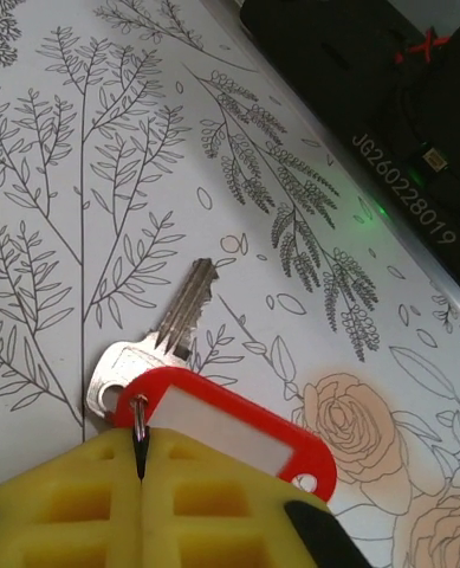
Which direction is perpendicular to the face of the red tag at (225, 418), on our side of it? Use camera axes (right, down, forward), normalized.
(0.11, -0.13, -0.99)
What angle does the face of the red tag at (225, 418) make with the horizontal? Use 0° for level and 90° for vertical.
27°
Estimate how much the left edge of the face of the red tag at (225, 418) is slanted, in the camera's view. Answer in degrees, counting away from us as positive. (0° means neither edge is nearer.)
-6
